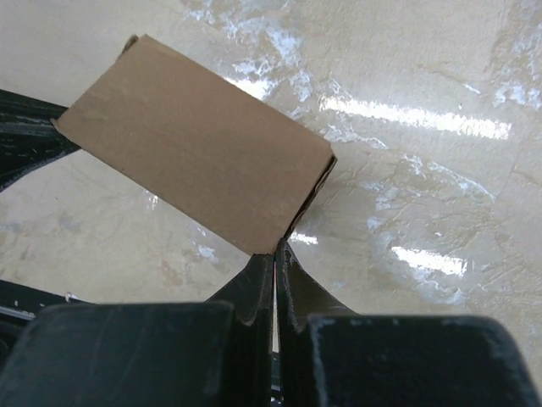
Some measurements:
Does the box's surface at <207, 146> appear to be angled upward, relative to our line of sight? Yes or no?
yes
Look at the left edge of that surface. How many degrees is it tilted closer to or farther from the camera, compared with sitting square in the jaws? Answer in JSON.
{"direction": "closer", "degrees": 3}
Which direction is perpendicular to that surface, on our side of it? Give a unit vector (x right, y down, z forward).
[0.04, -0.22, -0.98]
